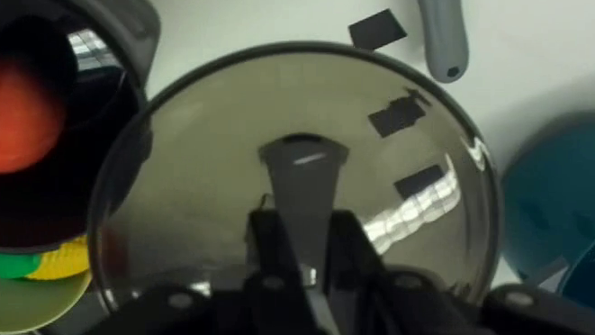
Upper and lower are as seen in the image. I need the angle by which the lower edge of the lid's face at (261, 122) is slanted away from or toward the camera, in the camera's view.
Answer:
away by 5°
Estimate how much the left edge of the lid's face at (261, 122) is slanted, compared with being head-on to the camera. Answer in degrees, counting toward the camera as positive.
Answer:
5
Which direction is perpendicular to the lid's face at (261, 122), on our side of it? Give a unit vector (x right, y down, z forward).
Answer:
(0.14, 0.16, -0.98)
